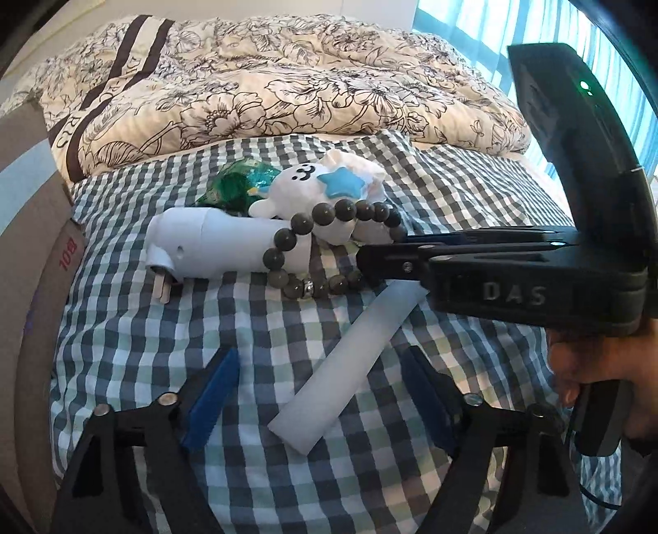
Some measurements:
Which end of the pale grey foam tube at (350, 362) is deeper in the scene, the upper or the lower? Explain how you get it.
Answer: Ends: lower (285, 443); upper (409, 276)
Axis, upper to lower (right, down, forward): [-0.57, 0.57, -0.59]
Result: the upper end
